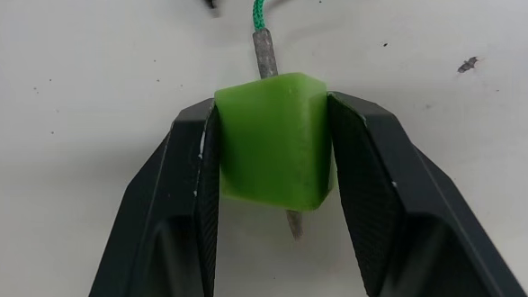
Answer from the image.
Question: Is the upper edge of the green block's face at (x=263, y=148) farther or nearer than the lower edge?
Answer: Nearer.

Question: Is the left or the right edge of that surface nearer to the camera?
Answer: Right.

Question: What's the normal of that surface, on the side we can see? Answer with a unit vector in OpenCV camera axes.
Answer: [-0.58, 0.13, -0.80]

